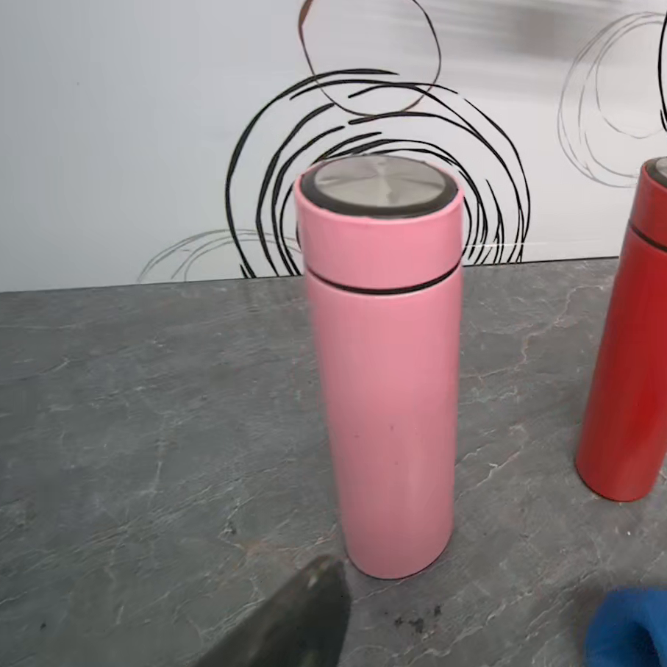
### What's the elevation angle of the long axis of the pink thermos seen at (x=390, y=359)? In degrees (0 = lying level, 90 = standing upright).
89 degrees.

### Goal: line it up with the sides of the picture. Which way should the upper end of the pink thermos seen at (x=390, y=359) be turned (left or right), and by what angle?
Turn it right by 3 degrees.

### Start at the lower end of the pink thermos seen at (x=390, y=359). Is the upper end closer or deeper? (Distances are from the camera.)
Closer.

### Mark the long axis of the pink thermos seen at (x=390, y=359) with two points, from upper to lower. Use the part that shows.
(x=378, y=154) and (x=403, y=577)

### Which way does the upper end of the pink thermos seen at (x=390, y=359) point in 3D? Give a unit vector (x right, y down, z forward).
(-0.11, -0.80, -0.59)

